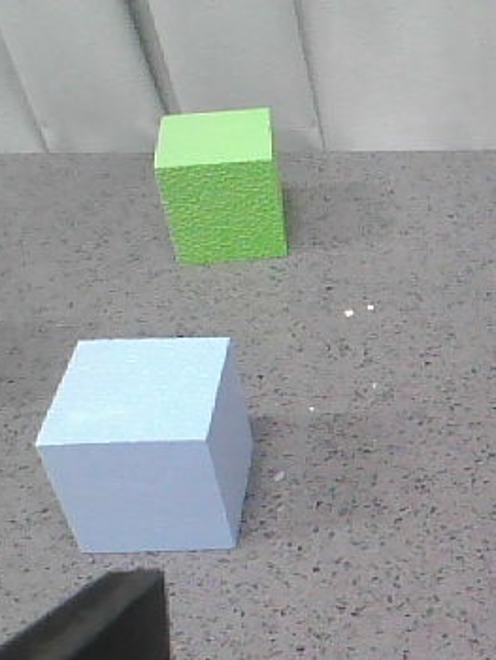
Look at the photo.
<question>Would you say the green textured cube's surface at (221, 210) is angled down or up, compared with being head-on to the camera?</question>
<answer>down</answer>
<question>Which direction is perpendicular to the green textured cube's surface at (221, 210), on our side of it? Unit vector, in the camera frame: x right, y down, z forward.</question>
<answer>x=0.01, y=0.61, z=-0.79</answer>
